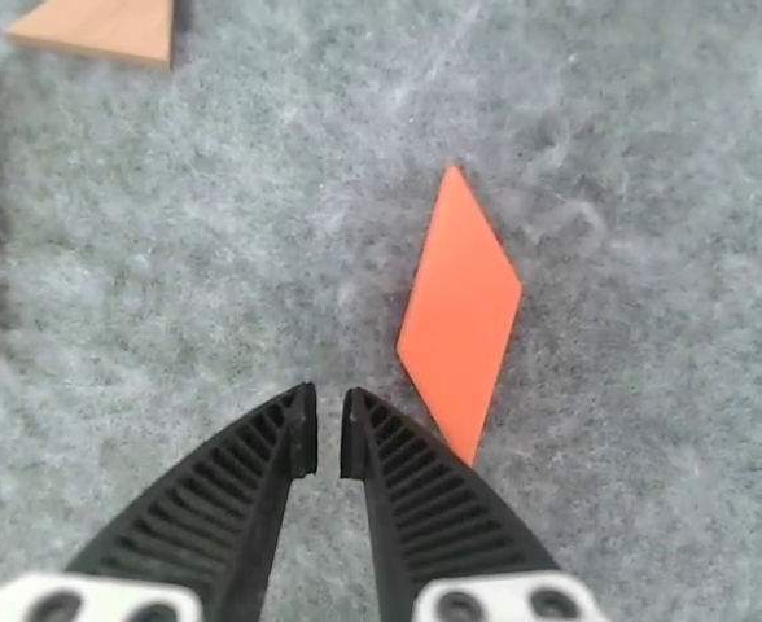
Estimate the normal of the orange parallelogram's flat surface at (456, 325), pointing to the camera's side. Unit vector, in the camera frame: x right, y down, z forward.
[0.05, 0.04, -1.00]
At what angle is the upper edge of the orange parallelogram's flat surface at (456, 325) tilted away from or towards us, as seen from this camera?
Towards by 4 deg.
